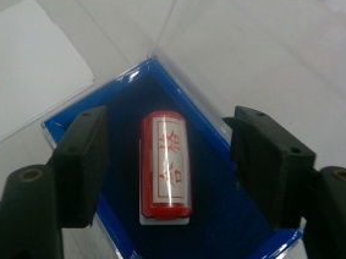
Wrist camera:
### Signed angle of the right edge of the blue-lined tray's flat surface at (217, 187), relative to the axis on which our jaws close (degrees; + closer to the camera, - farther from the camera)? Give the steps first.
Normal (right, down, forward): [0.06, -0.34, -0.94]
Line between the fingertips: [0.99, 0.00, 0.11]
Result: 2

